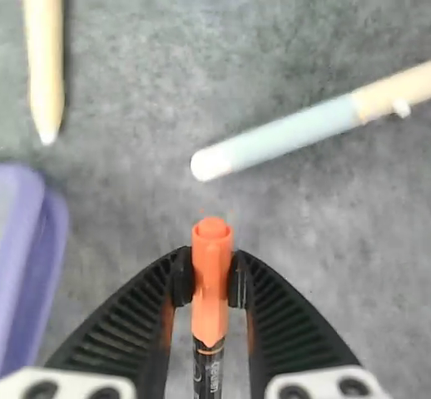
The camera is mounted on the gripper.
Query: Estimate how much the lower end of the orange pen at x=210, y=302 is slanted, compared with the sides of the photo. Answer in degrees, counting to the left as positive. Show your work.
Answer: Ends: lower x=208, y=398; upper x=213, y=217
Result: 2
